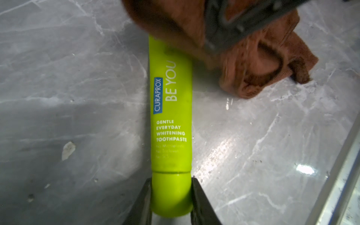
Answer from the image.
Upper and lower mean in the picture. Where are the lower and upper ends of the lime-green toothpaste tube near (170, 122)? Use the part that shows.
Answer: (173, 217) and (168, 37)
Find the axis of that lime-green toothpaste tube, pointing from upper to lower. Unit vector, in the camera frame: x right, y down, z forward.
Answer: x=0.04, y=0.98, z=-0.18
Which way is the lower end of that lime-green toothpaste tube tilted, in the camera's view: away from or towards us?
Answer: towards
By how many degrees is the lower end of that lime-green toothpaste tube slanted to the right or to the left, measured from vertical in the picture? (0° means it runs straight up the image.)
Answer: 2° right
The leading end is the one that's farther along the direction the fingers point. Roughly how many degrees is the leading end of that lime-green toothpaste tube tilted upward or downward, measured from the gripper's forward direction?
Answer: 53° up
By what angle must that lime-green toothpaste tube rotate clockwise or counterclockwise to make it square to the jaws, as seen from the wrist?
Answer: turn it 2° CW
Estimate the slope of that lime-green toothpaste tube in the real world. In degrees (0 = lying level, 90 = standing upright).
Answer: 2°
